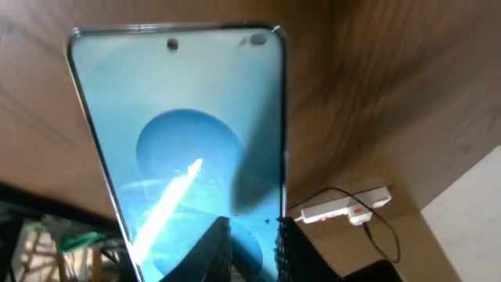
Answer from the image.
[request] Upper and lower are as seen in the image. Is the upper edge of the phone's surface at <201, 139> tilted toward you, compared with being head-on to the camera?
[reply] Yes.
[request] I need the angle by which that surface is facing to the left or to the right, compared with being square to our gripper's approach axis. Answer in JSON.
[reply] {"direction": "left", "degrees": 1}
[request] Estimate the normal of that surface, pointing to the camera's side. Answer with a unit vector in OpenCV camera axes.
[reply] x=-0.02, y=0.43, z=-0.90
